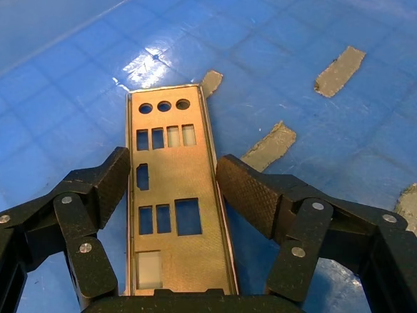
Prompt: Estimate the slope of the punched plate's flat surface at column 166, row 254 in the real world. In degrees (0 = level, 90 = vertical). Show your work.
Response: Normal (right, down, forward): x=0.01, y=-0.48, z=-0.87
Up: x=0.02, y=-0.51, z=-0.86
Result: 2°

